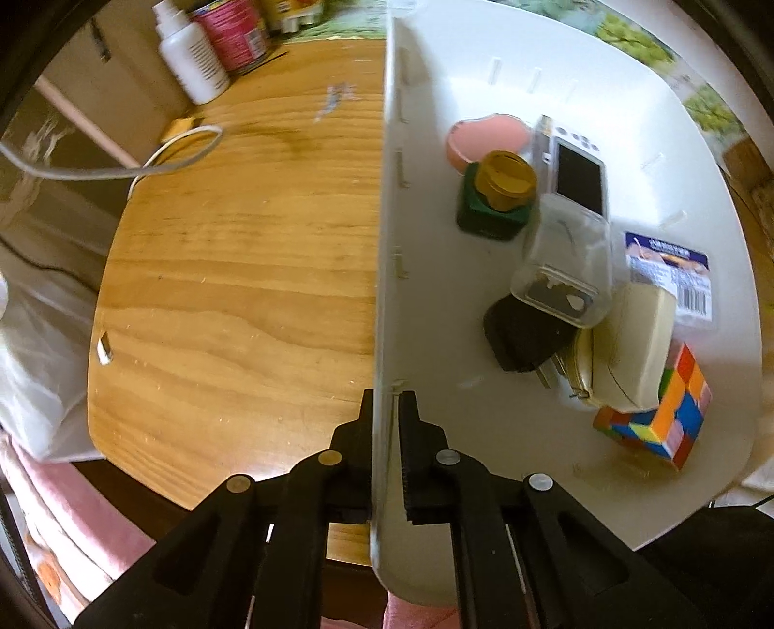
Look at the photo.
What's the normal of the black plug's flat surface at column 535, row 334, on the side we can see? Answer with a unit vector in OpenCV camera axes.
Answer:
(-0.07, -0.23, -0.97)
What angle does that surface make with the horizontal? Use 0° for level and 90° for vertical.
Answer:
6°
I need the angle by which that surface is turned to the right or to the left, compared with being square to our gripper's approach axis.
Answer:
To the left by 5°
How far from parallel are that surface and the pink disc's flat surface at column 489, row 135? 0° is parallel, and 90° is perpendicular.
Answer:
3°
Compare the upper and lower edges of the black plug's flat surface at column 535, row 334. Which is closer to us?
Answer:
The lower edge
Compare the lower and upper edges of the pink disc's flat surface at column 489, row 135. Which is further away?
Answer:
The upper edge
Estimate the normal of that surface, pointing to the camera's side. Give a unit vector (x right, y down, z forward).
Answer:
(-0.04, -0.19, -0.98)
